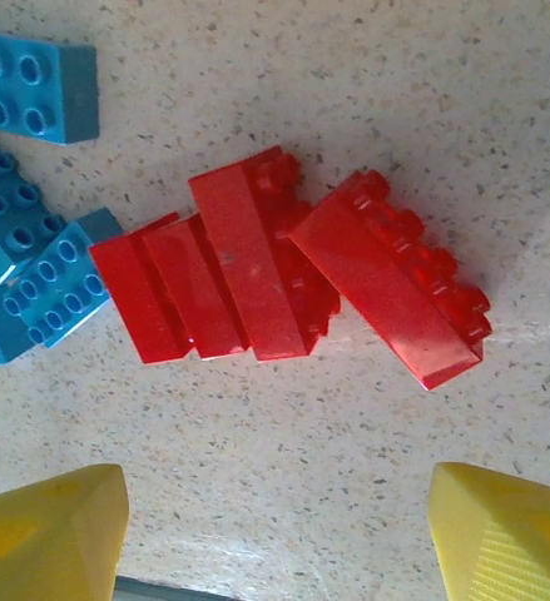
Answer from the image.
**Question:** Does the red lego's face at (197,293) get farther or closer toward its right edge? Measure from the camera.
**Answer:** Closer

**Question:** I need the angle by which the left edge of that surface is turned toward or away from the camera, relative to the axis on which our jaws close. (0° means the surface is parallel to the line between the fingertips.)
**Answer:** Away by 19 degrees

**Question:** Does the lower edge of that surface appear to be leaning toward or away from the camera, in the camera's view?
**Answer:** Away

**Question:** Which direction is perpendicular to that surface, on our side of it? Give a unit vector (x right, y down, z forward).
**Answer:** [-0.32, 0.40, -0.86]

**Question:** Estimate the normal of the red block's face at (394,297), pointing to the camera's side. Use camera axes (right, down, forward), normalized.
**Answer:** [-0.33, 0.39, -0.86]

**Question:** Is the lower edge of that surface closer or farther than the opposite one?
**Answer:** Farther

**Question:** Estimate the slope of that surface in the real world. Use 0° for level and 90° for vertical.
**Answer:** 2 degrees

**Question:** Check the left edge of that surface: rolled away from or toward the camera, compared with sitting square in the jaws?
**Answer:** Away

